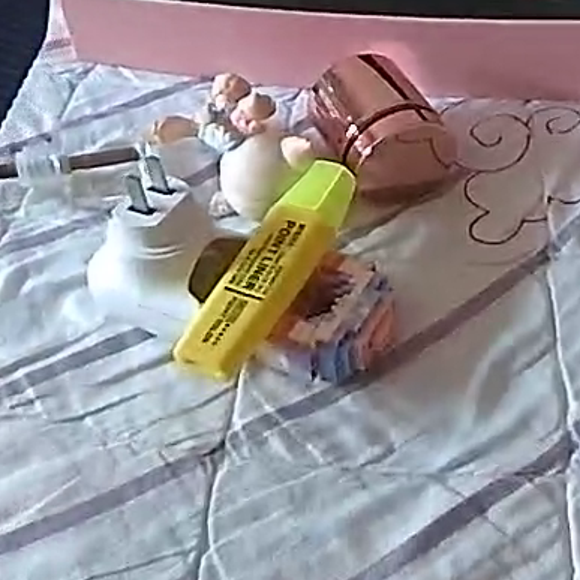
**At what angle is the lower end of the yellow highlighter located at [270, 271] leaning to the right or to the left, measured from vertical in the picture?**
left by 35°

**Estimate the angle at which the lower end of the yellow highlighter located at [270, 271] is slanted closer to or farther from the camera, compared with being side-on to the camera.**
closer by 31°

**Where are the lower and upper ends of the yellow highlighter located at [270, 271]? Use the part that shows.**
[197, 374] and [341, 165]

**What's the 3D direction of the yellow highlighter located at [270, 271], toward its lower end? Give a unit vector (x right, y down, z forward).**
[-0.45, 0.74, -0.49]

